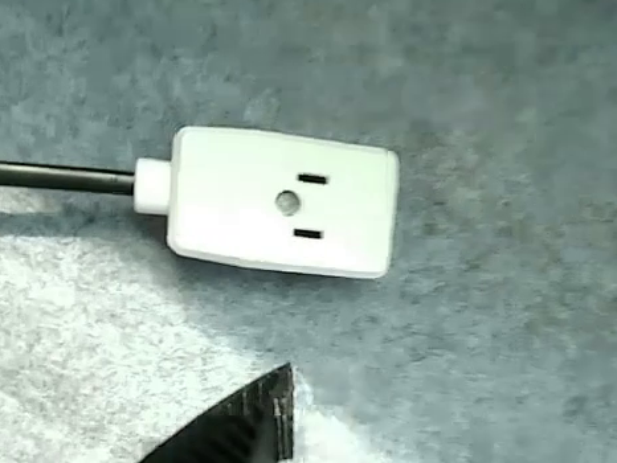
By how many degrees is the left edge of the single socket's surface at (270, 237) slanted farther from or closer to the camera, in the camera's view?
Closer by 7 degrees

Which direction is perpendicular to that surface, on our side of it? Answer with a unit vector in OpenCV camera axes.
[0.18, 0.03, -0.98]

